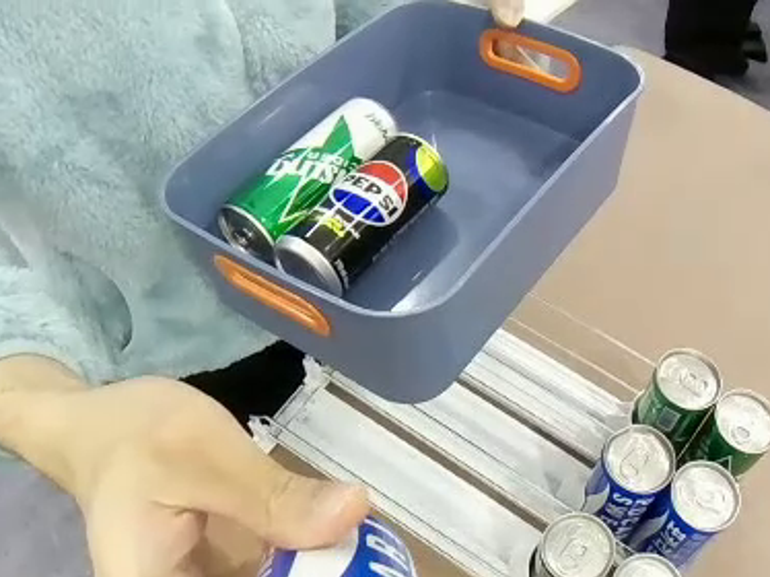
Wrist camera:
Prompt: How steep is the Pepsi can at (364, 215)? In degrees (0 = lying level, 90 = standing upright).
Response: 0 deg

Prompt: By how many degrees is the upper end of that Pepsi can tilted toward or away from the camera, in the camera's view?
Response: away by 30 deg

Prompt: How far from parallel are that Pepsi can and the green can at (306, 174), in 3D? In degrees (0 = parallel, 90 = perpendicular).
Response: 3 deg

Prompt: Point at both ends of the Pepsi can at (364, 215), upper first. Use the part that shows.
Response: (431, 145) and (298, 285)

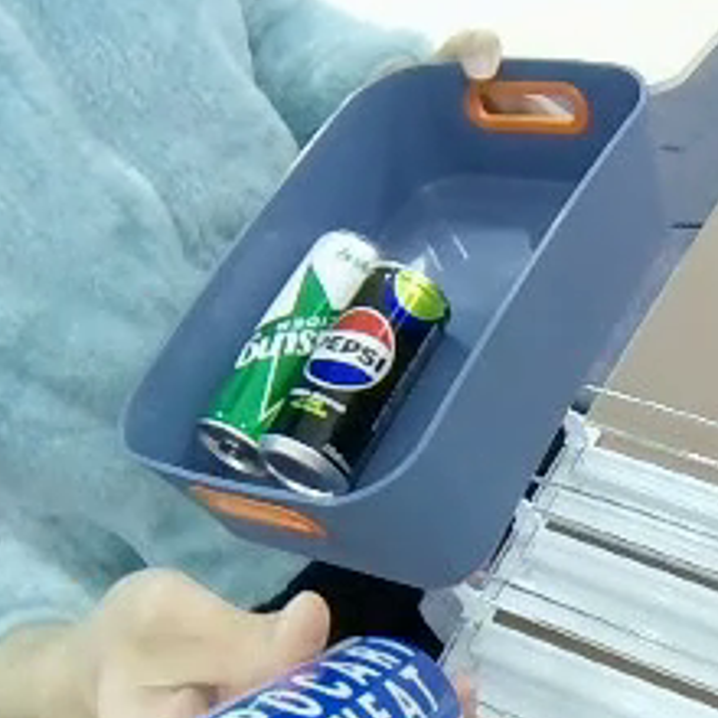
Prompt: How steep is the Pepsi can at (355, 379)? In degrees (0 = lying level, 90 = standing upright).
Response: 0 deg

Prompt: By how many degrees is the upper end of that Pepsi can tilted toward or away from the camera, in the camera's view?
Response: away by 23 deg

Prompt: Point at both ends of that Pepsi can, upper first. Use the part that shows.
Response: (422, 273) and (292, 488)

